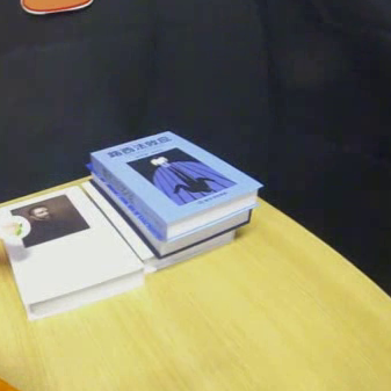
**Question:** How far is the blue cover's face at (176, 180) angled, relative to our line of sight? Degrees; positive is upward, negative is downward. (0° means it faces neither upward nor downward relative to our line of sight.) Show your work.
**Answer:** Normal (right, down, forward): [0.02, -0.83, -0.55]
Result: 59

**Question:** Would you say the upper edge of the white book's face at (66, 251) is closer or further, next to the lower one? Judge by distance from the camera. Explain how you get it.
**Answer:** Normal (right, down, forward): [0.03, -0.84, -0.54]
Result: Further

